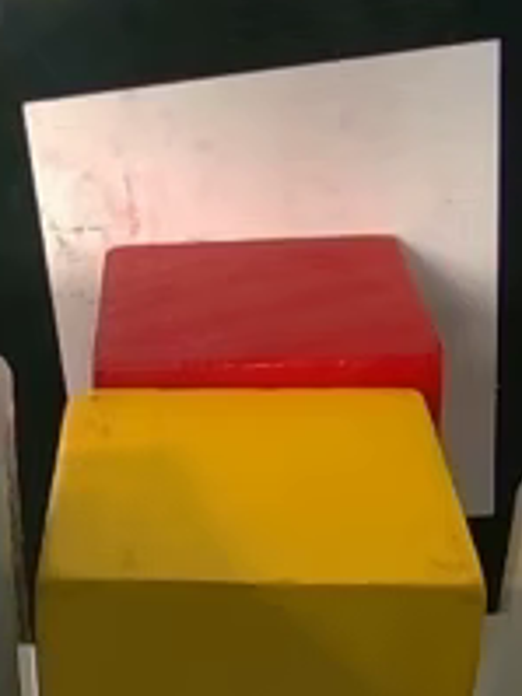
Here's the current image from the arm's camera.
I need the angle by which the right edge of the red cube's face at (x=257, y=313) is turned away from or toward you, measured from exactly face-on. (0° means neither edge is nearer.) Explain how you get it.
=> Normal (right, down, forward): x=0.00, y=-0.92, z=-0.40
Result: 0 degrees
